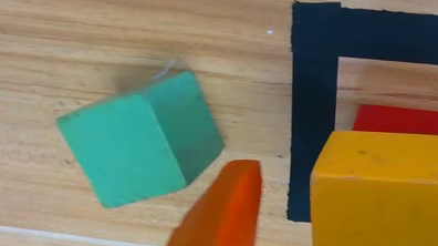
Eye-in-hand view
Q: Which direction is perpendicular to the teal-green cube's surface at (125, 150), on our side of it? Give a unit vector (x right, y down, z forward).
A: x=-0.37, y=0.30, z=-0.88
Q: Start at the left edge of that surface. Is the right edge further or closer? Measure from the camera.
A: closer
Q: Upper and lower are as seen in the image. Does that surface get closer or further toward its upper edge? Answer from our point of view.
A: closer
